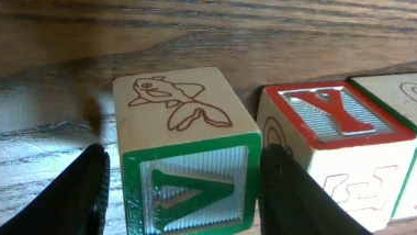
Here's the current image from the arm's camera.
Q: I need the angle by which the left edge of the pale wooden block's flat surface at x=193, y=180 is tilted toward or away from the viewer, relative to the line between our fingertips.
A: Toward by 11°
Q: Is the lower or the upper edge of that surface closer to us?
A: Upper
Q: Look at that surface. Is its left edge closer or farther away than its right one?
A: Closer
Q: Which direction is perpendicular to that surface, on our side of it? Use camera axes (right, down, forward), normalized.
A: x=0.27, y=0.50, z=-0.82
